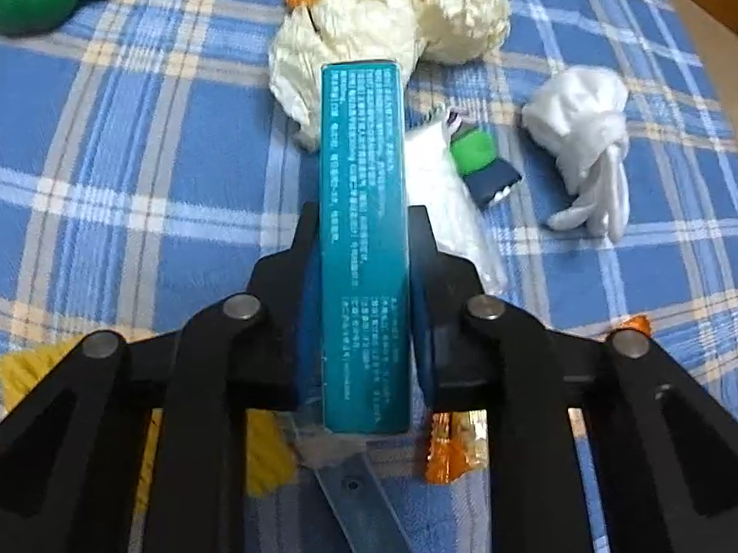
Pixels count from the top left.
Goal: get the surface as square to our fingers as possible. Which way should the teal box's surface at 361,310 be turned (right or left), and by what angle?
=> Turn it 1 degree left
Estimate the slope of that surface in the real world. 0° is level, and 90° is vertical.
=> 18 degrees
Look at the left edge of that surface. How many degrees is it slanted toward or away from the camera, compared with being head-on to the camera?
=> 0 degrees
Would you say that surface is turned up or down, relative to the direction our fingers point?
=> Up
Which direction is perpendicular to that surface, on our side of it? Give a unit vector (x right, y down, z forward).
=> [0.02, -0.11, -0.99]
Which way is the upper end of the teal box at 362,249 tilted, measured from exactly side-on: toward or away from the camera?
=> Away
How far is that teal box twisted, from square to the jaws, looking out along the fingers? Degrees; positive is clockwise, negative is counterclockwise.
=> 0
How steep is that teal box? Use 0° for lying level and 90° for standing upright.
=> 8 degrees
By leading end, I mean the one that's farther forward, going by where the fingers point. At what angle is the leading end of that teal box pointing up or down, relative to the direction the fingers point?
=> 48 degrees up
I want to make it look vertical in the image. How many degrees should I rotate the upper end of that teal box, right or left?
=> 0 degrees
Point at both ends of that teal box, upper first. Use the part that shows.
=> 362,61 and 363,434
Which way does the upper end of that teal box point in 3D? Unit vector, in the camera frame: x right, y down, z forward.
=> [0.00, -1.00, 0.09]
